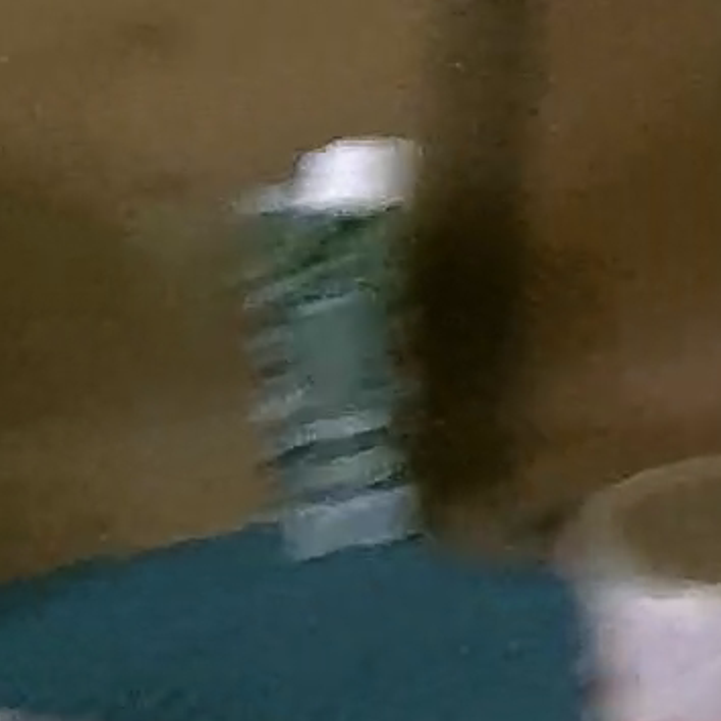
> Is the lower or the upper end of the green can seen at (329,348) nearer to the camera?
the upper end
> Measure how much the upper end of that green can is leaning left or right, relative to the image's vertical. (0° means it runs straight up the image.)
left by 4 degrees
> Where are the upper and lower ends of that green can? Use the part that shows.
(317,139) and (348,556)
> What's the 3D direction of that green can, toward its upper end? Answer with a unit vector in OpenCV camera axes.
[-0.08, -0.98, -0.18]
